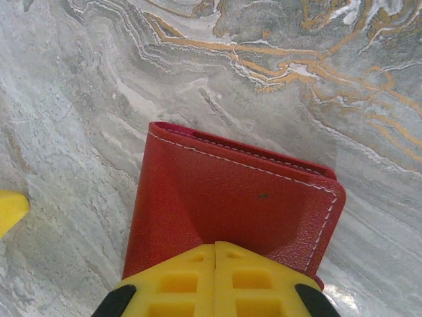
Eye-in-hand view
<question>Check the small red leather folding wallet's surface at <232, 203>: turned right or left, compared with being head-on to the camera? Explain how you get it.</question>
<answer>Normal (right, down, forward): x=-0.35, y=0.16, z=-0.92
Result: Left.</answer>
